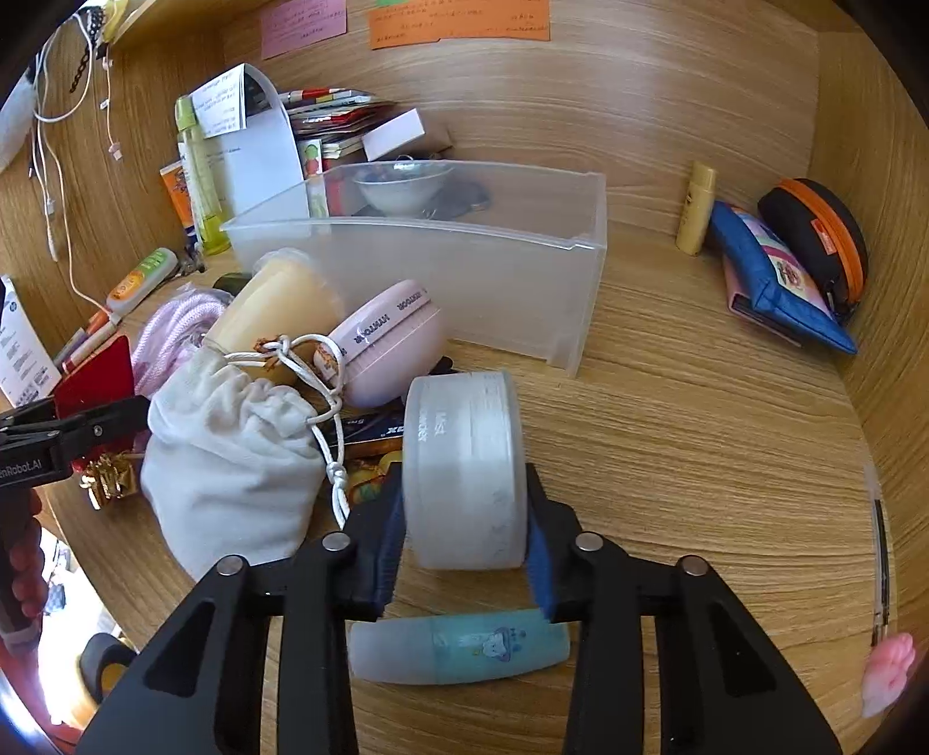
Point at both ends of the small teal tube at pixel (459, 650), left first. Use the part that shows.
(348, 652) and (568, 632)

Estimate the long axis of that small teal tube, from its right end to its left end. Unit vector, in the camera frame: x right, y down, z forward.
(-0.99, 0.09, -0.06)

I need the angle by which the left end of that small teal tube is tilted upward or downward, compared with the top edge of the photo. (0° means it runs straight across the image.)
Down by 5°

